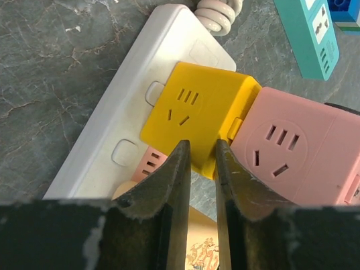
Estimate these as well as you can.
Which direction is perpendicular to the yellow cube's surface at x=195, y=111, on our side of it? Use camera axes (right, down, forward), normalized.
x=-0.61, y=-0.31, z=-0.73

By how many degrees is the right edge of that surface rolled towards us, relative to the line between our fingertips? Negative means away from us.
33

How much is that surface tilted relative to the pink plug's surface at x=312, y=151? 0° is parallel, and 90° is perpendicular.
5°

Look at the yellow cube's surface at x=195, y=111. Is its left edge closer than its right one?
no

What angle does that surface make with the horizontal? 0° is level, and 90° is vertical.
88°

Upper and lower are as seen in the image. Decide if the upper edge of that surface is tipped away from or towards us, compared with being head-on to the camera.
away

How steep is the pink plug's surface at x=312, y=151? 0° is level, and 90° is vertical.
83°

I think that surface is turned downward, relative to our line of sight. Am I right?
no

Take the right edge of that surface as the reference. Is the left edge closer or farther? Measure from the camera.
farther

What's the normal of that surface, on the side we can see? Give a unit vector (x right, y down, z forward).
x=-0.55, y=-0.28, z=-0.79

